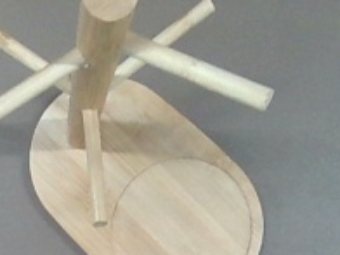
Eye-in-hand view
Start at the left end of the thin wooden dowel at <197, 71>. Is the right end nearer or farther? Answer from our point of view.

nearer

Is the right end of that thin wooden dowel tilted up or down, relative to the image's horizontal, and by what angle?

down by 22 degrees

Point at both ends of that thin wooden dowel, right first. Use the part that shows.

<270, 102> and <124, 42>

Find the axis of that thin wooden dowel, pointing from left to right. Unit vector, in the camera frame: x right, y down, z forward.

[0.86, 0.39, -0.32]

